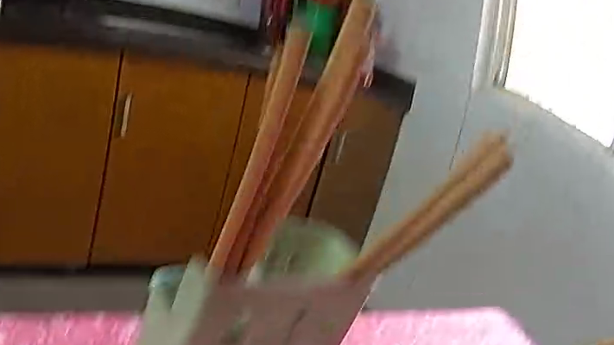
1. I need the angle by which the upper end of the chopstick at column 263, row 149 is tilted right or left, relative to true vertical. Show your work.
Ends: upper column 298, row 24; lower column 217, row 272
Axis, lower to upper (right, down, forward): x=0.33, y=-0.65, z=-0.68
Up: x=0.34, y=-0.91, z=-0.23
Result: 2° right.
